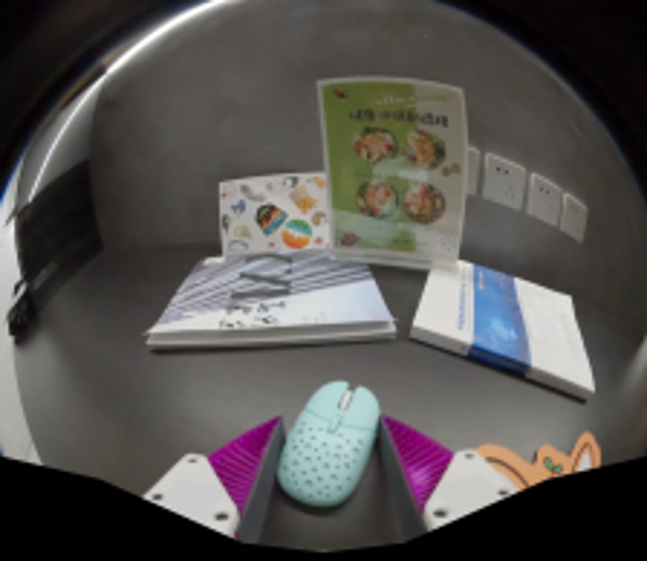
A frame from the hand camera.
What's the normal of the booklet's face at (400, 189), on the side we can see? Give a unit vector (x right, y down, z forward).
[-0.26, 0.47, -0.84]
